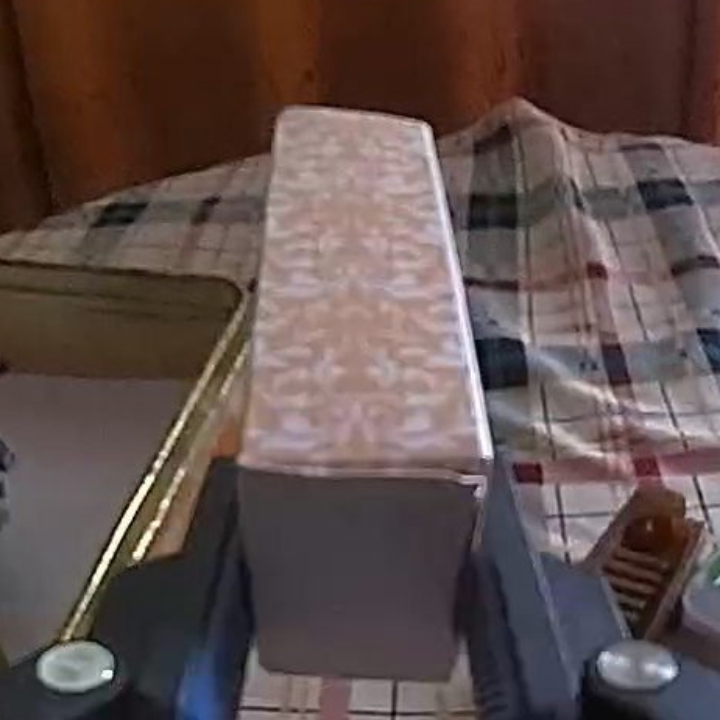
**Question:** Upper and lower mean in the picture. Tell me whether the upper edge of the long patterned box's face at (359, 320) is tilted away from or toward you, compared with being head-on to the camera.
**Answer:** Away.

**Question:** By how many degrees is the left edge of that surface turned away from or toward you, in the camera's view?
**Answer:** Toward by 3 degrees.

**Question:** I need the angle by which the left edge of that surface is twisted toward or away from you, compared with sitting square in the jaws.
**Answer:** Toward by 1 degree.

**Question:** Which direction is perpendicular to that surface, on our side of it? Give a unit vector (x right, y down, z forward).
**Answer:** [0.03, -0.75, -0.66]

